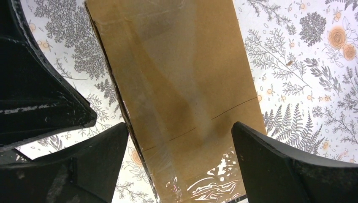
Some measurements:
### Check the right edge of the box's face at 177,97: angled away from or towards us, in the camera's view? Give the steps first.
Normal (right, down, forward): [0.15, 0.08, -0.98]
Result: away from us

